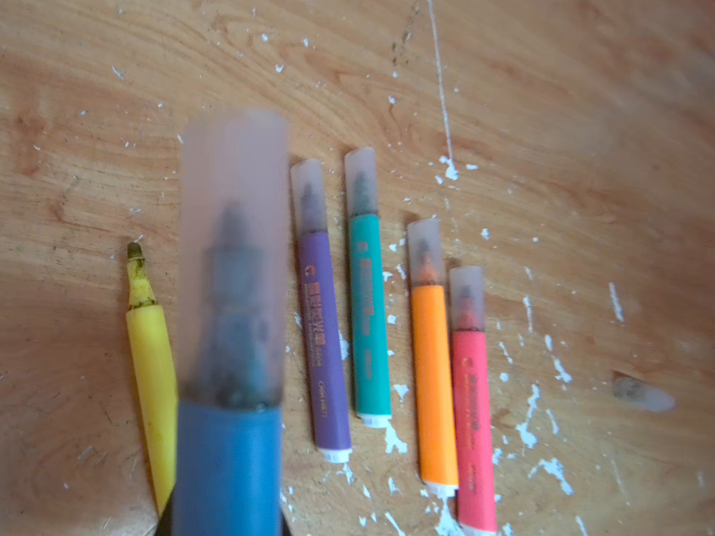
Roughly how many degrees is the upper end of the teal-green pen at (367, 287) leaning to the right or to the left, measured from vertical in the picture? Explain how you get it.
Ends: upper (360, 148); lower (373, 427)
Result: left by 3°
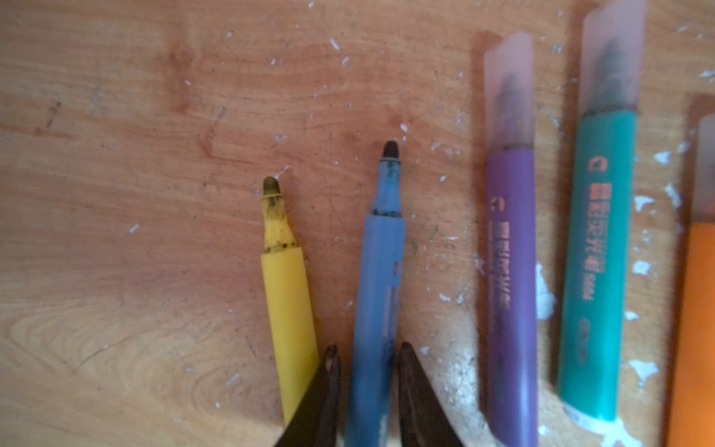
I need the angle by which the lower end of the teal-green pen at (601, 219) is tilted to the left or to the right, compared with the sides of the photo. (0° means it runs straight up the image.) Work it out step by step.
Ends: lower (584, 428); upper (617, 1)
Result: left by 4°
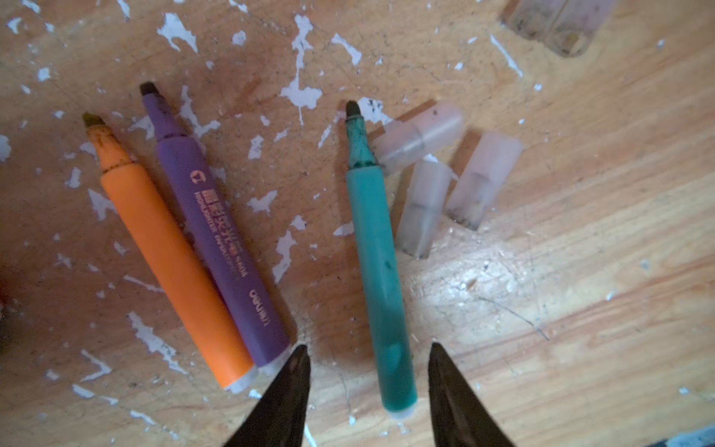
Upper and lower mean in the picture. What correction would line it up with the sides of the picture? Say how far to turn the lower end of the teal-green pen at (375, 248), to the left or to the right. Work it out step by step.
Ends: lower (404, 418); upper (351, 101)
Result: turn it left by 9°
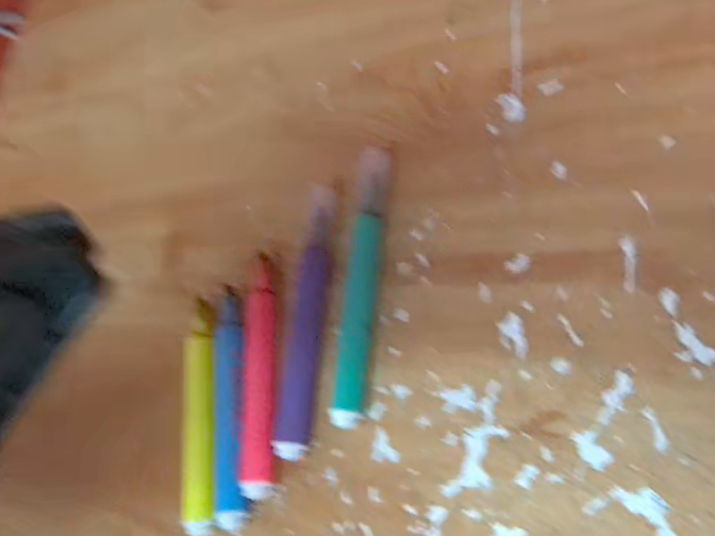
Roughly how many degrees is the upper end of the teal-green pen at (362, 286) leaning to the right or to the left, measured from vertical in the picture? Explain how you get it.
Ends: upper (377, 148); lower (348, 428)
Result: right by 6°
